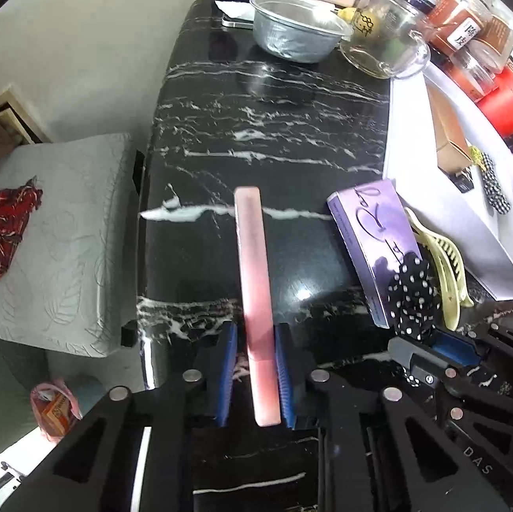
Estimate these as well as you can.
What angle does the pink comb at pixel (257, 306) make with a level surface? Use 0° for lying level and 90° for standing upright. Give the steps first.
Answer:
Ends: lower (268, 425); upper (245, 186)
Axis, upper to lower (right, down, forward): (0.10, 0.98, -0.20)
Up: (0.18, -0.18, -0.97)
Result: 2 degrees.
